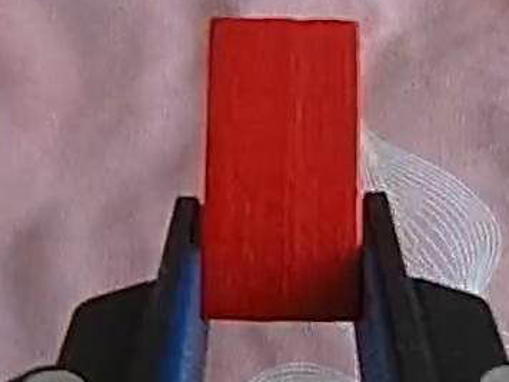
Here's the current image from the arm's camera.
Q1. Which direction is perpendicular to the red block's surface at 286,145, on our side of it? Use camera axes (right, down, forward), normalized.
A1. x=-0.05, y=-0.16, z=-0.99

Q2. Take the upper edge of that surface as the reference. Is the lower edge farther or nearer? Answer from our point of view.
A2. Nearer.

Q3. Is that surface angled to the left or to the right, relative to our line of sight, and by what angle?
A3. 1 deg to the left.

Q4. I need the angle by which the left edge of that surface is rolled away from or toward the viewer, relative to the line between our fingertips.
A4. 2 deg away from the viewer.

